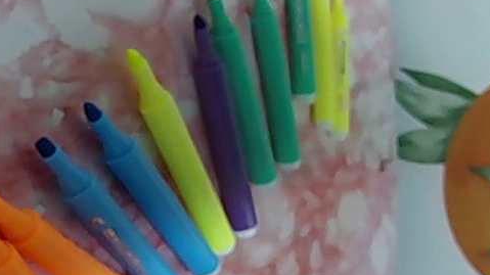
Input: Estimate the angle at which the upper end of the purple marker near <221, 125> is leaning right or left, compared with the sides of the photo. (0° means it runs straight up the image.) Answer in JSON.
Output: {"direction": "left", "degrees": 13}
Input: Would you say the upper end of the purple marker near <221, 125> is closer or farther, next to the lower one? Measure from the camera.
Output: closer
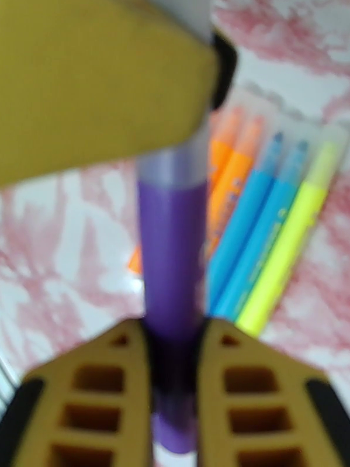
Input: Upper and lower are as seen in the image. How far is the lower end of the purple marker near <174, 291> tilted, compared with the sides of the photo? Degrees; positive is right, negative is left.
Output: 0
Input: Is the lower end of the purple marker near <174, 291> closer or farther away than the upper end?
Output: farther away
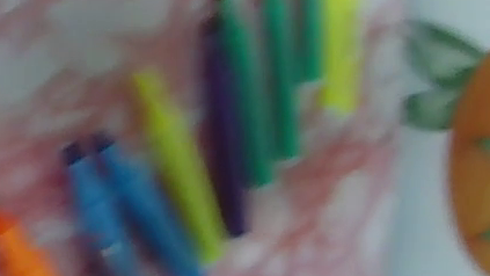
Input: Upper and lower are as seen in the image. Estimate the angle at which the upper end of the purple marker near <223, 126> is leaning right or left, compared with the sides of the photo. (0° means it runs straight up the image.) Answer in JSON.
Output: {"direction": "left", "degrees": 7}
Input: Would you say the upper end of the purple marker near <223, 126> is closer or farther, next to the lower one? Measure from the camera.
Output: closer
